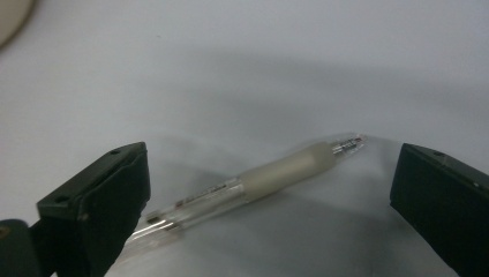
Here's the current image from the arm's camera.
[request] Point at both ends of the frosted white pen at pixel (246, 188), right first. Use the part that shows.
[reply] (366, 138) and (118, 241)
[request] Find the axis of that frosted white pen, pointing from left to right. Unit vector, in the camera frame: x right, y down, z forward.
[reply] (0.92, -0.39, -0.05)
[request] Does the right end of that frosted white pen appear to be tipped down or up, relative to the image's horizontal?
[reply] up
